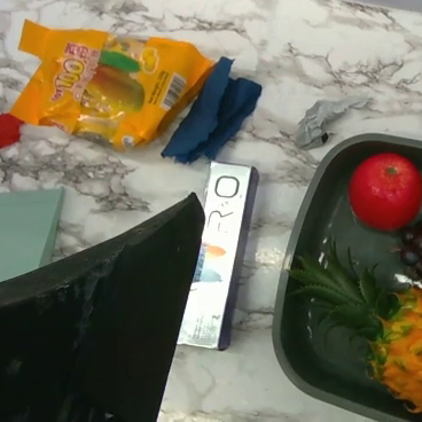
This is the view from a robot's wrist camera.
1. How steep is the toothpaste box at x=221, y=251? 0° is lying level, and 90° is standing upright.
0 deg
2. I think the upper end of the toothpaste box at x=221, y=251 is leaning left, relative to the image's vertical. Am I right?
no
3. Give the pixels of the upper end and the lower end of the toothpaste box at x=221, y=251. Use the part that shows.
x=239, y=164 and x=201, y=347
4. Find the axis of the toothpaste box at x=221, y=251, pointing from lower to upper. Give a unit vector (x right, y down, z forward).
[0.19, -0.97, 0.13]
